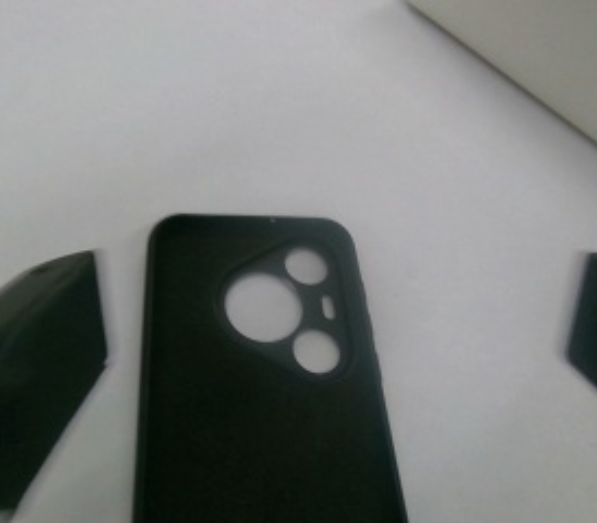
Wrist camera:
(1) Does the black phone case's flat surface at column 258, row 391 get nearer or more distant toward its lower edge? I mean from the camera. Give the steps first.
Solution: Normal (right, down, forward): x=0.22, y=-0.54, z=-0.82
Result: nearer
